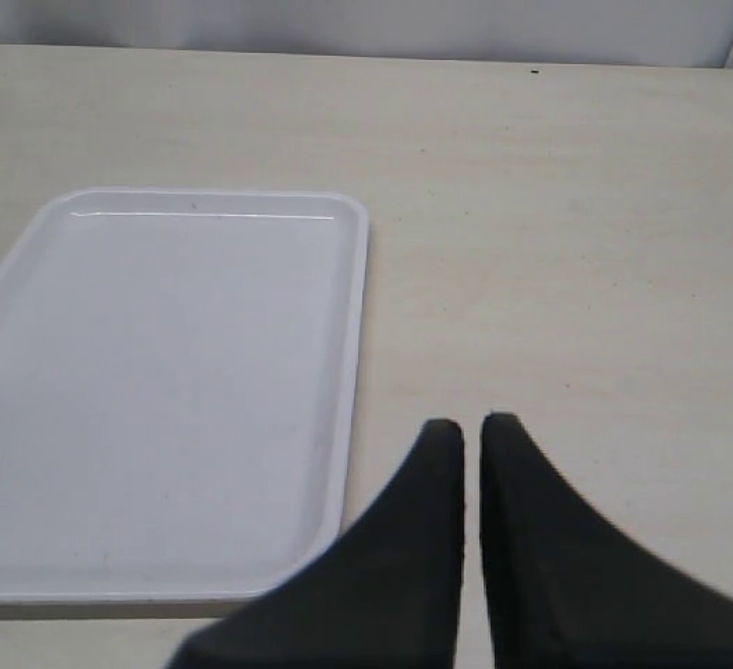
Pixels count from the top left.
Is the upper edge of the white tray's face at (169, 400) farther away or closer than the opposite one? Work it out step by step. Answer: Normal (right, down, forward): (-0.03, -0.69, -0.72)
Result: farther away
